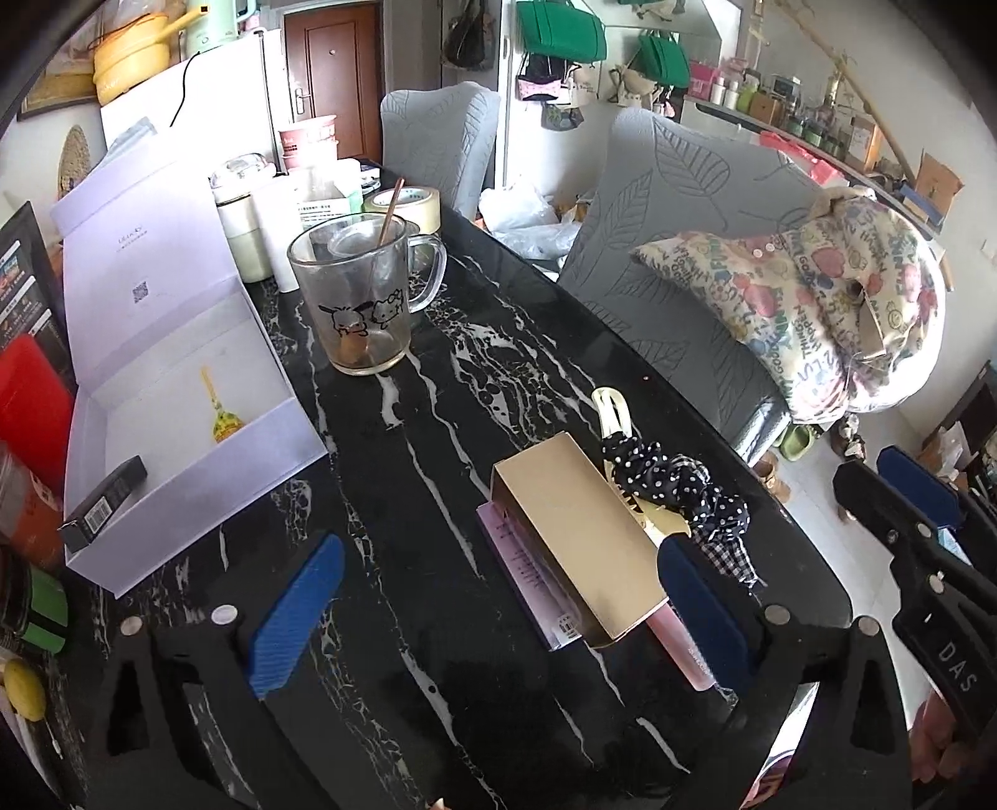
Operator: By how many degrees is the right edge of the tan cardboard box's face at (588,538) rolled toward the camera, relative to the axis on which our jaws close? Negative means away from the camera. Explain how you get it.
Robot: Normal (right, down, forward): (0.04, -0.65, -0.75)
Line between the fingertips: (1.00, 0.01, 0.02)
Result: -1
